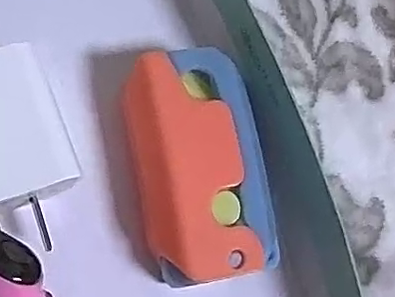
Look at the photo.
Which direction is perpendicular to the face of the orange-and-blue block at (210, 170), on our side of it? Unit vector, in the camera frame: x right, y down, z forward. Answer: (0.40, -0.27, -0.88)
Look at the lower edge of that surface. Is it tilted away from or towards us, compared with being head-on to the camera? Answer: Towards us.
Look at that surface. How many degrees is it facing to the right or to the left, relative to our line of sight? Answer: To the right by 26 degrees.
